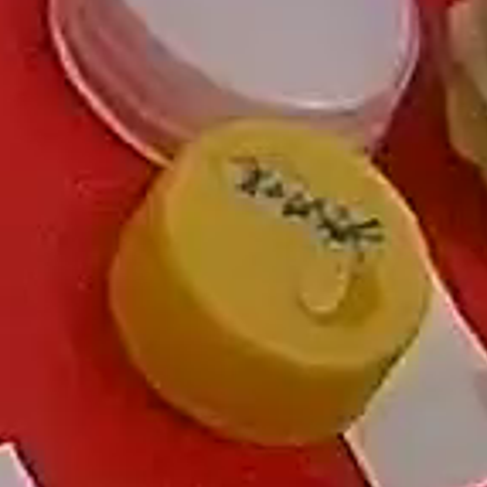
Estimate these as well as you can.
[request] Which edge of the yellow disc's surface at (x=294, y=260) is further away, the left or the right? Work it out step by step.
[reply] Normal (right, down, forward): (0.41, -0.53, -0.74)
Result: Right
